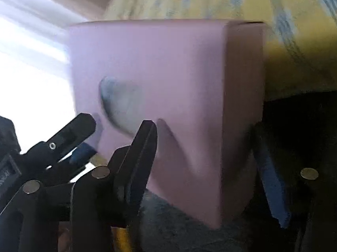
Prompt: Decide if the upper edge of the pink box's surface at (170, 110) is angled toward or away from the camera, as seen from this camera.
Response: Toward.

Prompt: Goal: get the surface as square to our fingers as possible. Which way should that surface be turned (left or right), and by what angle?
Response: Turn it 40° right.

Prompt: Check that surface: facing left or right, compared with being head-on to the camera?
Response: Left.

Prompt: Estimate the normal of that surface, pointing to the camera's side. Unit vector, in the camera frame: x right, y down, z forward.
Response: [-0.73, 0.27, -0.62]

